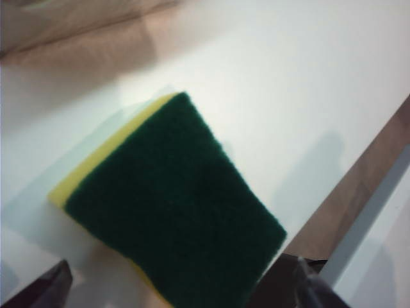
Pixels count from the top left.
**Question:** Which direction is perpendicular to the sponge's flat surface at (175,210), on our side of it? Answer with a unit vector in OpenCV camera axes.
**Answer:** (0.58, -0.02, -0.82)

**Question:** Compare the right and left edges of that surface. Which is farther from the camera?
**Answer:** right

